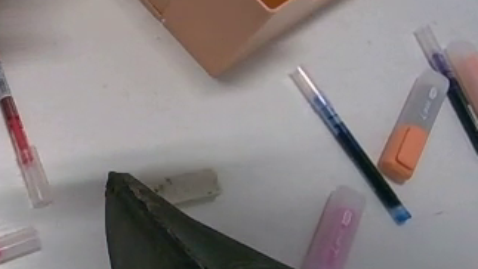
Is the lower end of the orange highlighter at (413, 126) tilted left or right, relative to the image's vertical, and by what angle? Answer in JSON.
{"direction": "left", "degrees": 23}
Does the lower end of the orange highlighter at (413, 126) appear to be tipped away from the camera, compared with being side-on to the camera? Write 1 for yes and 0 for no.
0
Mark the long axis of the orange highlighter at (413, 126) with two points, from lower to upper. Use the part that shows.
(390, 180) and (436, 71)
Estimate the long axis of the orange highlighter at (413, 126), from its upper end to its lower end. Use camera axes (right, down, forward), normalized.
(-0.38, 0.66, -0.65)
